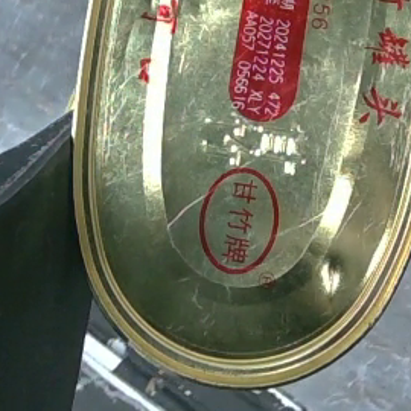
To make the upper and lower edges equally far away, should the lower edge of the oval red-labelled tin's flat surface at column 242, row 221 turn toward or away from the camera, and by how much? turn it toward the camera by 9 degrees
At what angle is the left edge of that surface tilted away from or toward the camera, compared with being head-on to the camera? 0 degrees
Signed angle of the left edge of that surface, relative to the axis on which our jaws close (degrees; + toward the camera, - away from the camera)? 1
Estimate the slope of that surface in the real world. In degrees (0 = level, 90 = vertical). 11 degrees
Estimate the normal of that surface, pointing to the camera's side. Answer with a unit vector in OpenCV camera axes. (-0.07, 0.13, -0.99)
